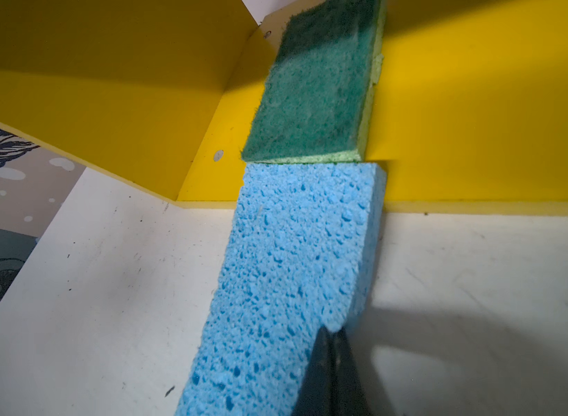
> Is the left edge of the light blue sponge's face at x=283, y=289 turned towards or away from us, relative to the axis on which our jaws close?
away from us
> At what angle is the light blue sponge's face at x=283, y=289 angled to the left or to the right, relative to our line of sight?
37° to the left
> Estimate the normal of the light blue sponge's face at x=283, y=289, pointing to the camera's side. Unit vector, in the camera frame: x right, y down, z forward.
x=-0.60, y=-0.27, z=-0.75
